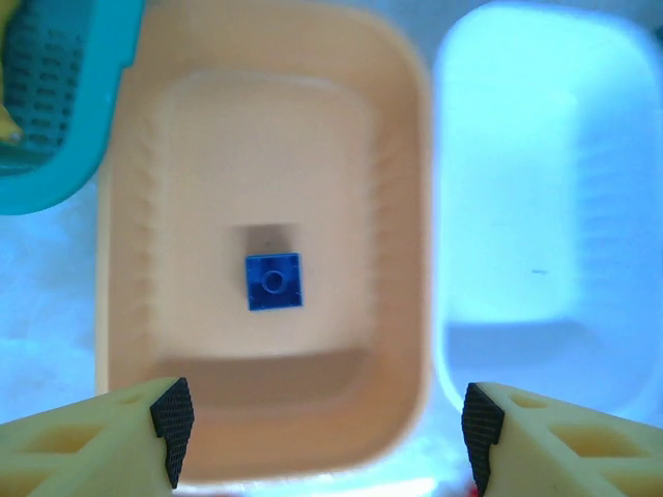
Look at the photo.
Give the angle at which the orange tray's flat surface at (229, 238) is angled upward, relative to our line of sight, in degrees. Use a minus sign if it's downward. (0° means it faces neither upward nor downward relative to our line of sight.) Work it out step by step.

Normal (right, down, forward): (0.23, -0.03, -0.97)
Result: 3

